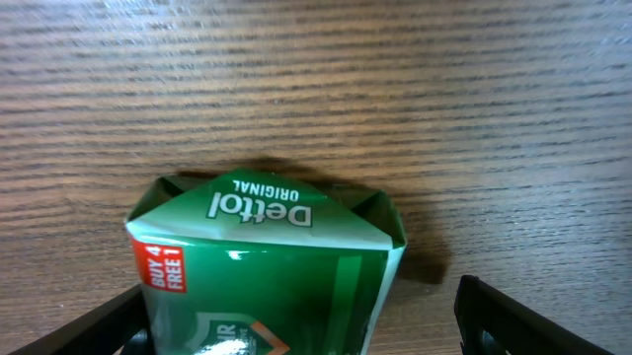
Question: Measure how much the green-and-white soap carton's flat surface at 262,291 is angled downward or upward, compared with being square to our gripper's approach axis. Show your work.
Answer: Normal (right, down, forward): x=0.03, y=0.37, z=-0.93
Fingers: x=0.00, y=-0.44, z=0.90
Result: 4 degrees up.

